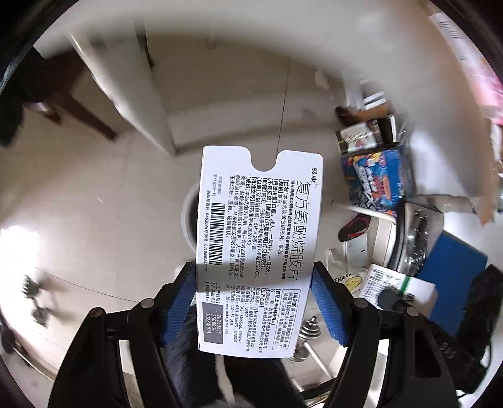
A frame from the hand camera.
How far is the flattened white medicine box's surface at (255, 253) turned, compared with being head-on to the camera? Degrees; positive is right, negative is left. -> 1
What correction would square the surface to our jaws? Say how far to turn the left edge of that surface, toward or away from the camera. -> Turn it toward the camera by 1°
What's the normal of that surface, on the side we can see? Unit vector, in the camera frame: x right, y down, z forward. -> x=-0.01, y=-0.02, z=-1.00
